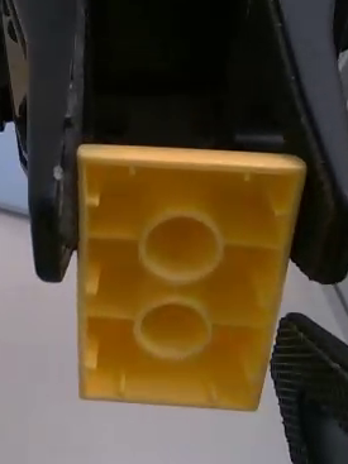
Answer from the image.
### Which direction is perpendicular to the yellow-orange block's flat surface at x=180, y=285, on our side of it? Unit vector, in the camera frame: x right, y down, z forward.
[0.08, 0.52, -0.85]

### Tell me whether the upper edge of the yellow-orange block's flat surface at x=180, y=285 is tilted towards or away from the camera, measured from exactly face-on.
Towards the camera.

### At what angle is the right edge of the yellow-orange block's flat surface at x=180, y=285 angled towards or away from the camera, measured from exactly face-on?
6° away from the camera.

